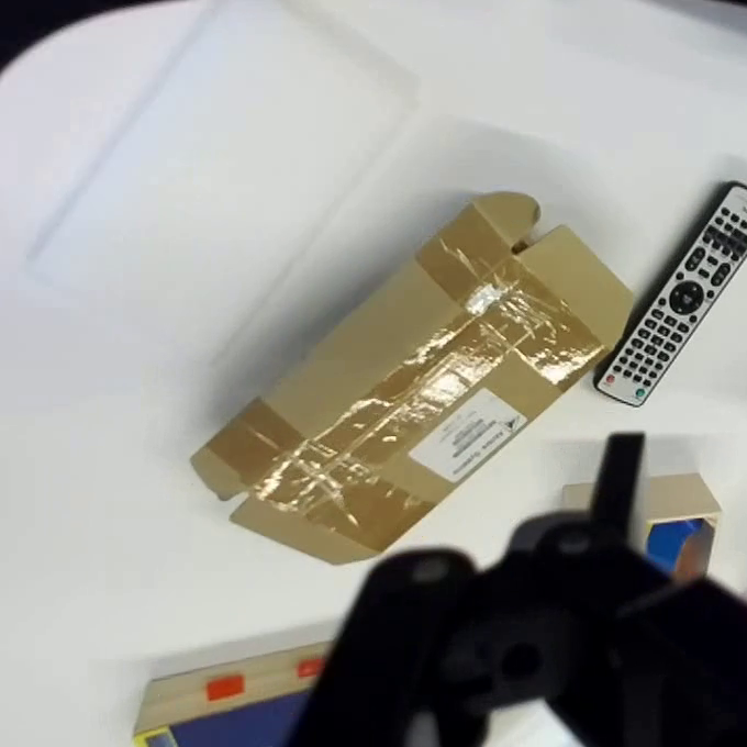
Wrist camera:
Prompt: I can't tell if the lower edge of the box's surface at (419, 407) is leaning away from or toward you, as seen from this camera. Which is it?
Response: Away from me

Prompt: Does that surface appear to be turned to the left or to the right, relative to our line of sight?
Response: To the right

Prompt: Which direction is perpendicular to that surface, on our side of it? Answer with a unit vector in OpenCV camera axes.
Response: (0.14, 0.52, -0.84)

